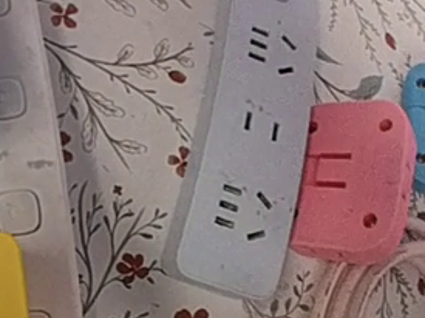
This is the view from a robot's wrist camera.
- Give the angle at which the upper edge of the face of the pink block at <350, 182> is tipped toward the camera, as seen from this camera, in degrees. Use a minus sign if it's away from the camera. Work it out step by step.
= Normal (right, down, forward): [-0.49, -0.46, -0.74]
Result: -27
